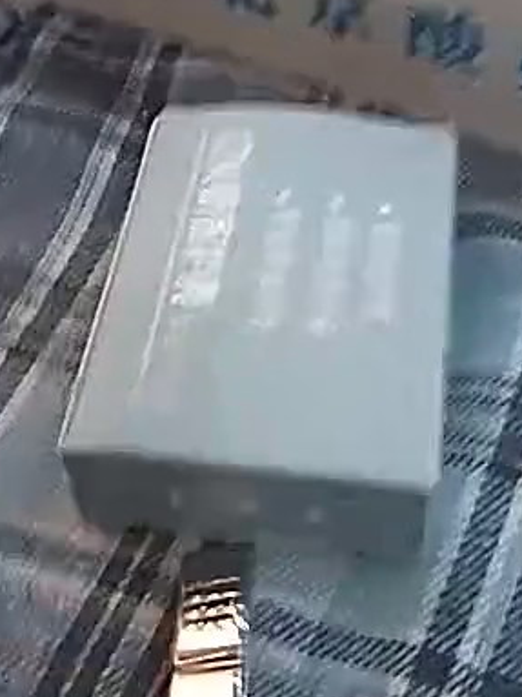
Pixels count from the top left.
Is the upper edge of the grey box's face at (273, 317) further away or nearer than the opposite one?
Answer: further away
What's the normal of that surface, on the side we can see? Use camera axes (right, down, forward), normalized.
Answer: x=-0.01, y=-0.58, z=-0.81
